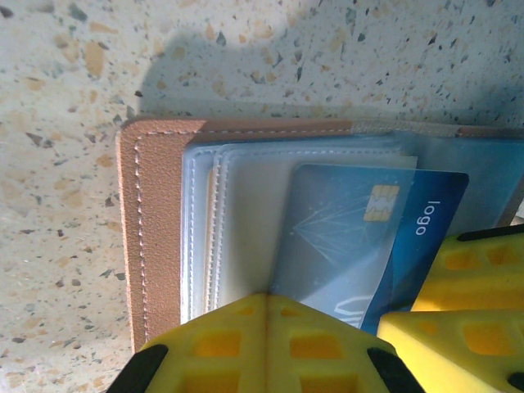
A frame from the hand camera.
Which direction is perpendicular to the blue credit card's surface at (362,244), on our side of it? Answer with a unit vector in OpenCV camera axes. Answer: (0.22, 0.44, -0.87)
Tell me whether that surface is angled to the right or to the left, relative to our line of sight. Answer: Right.
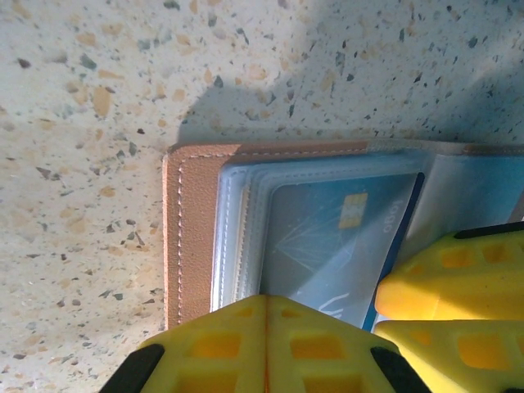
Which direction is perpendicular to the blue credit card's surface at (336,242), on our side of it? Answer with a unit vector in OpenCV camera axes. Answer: (0.42, 0.40, -0.82)
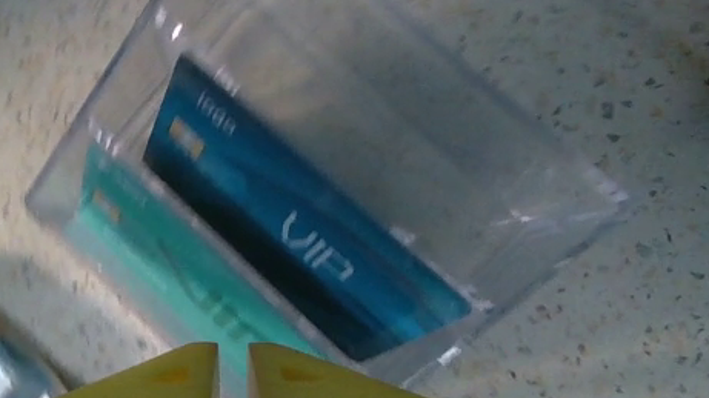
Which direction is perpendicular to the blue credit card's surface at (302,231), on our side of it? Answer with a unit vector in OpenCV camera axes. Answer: (-0.40, 0.51, -0.76)
